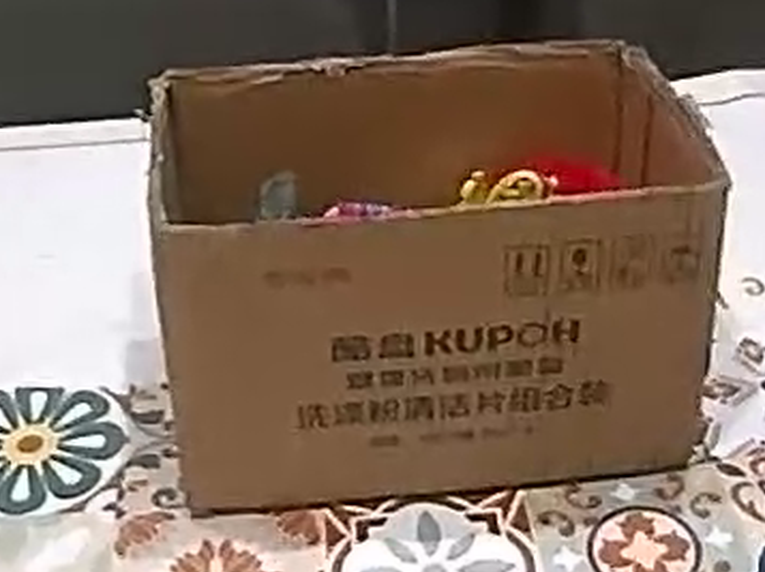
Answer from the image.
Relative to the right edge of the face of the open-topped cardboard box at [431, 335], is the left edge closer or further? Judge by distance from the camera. Closer
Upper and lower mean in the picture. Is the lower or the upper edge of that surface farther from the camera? Lower
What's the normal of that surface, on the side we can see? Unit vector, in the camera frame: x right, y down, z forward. (0.10, 0.57, -0.82)
